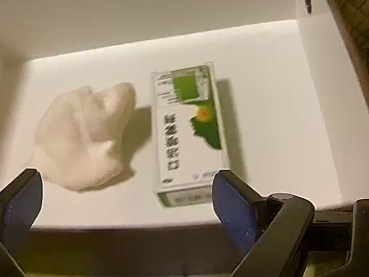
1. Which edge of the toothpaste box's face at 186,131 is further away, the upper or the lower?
the upper edge
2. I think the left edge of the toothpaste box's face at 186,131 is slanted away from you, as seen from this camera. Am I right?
yes
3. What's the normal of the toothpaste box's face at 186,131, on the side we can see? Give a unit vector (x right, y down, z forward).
(-0.14, -0.50, -0.86)
